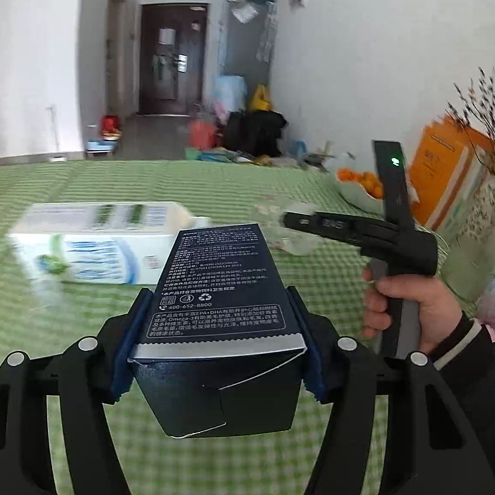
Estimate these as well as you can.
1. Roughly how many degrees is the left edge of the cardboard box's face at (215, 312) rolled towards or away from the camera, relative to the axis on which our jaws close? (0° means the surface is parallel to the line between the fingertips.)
5° away from the camera.
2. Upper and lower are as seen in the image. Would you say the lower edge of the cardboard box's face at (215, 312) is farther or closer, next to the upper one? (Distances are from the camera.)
Closer.
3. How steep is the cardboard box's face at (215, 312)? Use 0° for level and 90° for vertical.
18°.
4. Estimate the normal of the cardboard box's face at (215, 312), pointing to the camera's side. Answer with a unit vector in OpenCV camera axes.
x=-0.03, y=-0.92, z=-0.39
